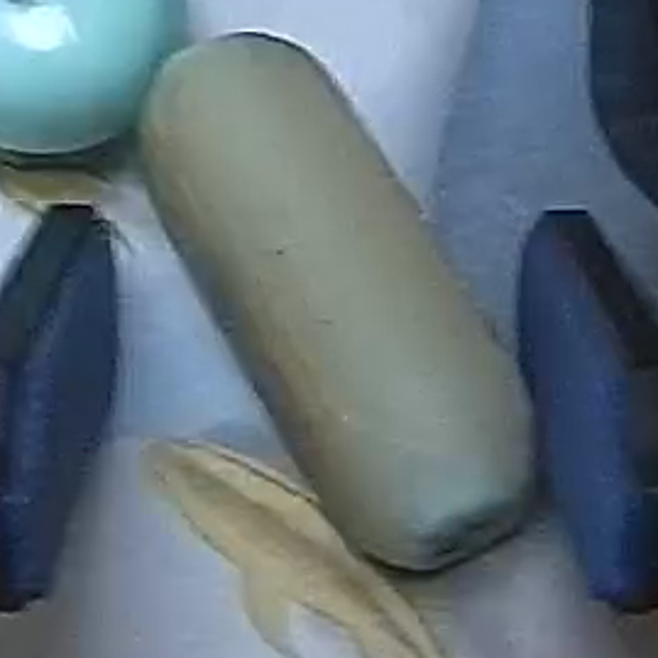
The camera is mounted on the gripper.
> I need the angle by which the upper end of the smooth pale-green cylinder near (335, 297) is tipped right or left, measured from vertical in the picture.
31° left
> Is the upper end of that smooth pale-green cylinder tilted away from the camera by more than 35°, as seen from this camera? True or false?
false
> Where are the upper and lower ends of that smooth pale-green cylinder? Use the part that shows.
(188, 47) and (485, 544)
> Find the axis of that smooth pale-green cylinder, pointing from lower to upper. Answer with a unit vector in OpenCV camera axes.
[-0.48, -0.83, 0.30]
